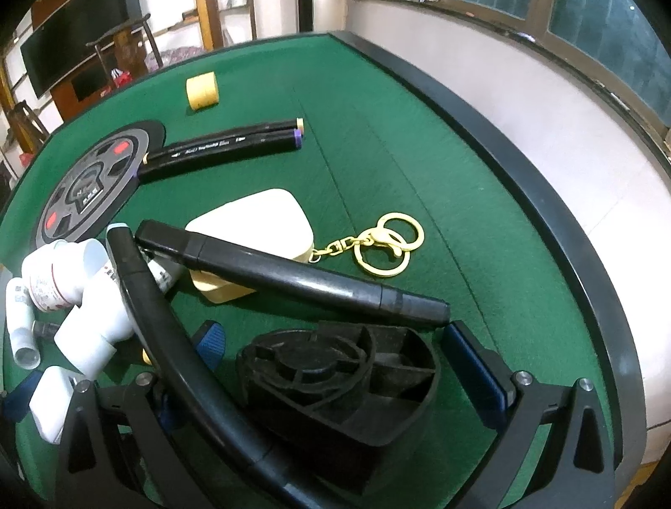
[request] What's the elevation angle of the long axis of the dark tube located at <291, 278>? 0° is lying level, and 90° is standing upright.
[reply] 13 deg.
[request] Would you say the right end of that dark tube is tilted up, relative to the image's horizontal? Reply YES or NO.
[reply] NO
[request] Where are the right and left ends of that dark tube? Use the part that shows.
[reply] <449, 318> and <137, 227>
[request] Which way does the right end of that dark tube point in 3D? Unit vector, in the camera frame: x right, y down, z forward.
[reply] x=0.96, y=0.27, z=0.11
